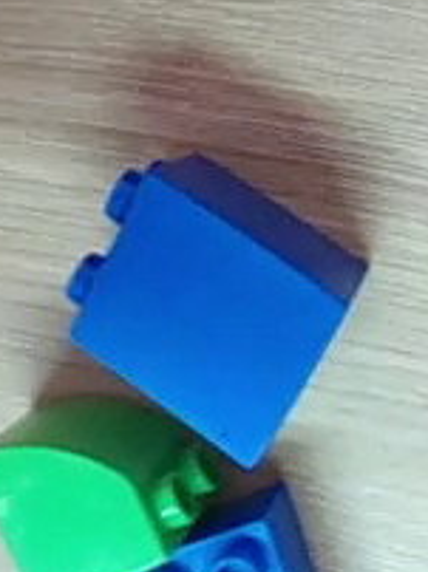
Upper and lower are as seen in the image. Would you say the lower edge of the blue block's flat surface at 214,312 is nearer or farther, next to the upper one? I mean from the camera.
Farther
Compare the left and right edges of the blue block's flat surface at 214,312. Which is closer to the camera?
Right
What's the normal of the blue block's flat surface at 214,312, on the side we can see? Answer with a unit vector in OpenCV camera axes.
(-0.25, 0.19, -0.95)
